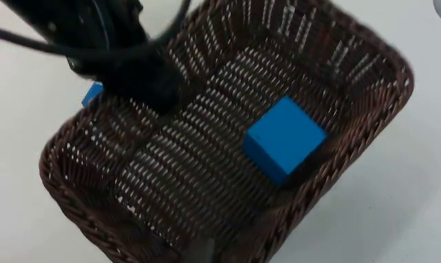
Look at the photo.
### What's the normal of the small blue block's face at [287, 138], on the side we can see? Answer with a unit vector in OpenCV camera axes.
(-0.06, -0.34, -0.94)

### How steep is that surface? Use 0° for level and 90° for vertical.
11°

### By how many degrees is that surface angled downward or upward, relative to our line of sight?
19° upward

